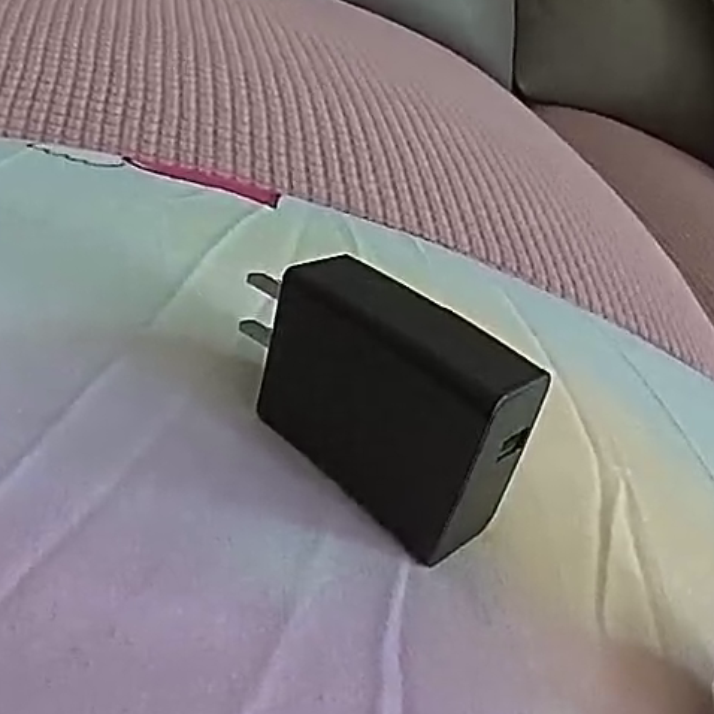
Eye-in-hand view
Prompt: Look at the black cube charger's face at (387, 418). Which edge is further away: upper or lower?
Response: lower

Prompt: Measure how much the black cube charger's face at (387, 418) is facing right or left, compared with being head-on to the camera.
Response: left by 33 degrees

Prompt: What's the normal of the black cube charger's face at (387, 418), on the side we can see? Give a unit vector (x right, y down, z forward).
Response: (-0.55, 0.16, -0.82)

